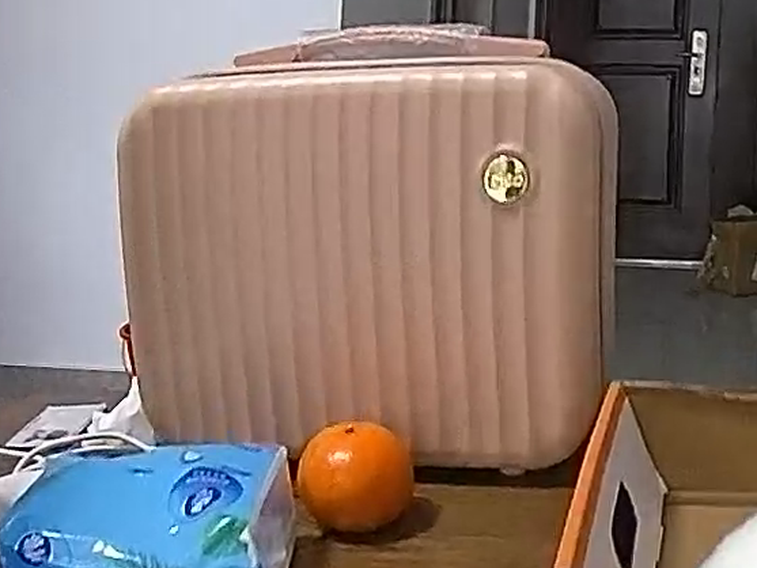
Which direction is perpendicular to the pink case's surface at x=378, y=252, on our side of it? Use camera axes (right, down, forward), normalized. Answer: [-0.32, 0.20, -0.93]
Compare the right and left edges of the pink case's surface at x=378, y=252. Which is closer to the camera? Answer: right
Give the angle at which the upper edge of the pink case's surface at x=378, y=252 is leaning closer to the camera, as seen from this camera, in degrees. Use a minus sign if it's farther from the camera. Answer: 11
